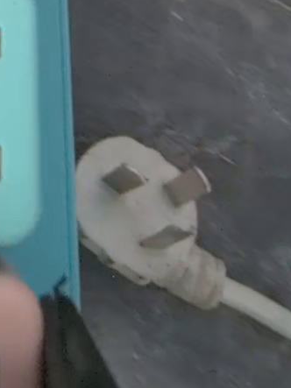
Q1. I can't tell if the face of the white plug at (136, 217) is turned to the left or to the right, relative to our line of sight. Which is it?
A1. right

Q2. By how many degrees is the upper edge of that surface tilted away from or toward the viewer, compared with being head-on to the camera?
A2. 7 degrees toward

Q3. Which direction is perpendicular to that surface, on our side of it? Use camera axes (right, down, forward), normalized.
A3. [0.29, 0.09, -0.95]

